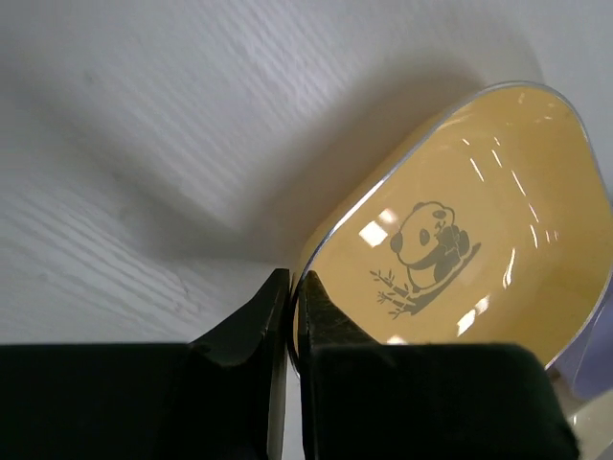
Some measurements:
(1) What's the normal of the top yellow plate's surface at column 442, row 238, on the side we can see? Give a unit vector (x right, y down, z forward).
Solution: x=0.34, y=0.38, z=-0.86
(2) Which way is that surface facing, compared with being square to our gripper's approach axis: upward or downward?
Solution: Up
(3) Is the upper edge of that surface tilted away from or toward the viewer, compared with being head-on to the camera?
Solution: Toward
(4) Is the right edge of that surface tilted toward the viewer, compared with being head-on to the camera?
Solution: No
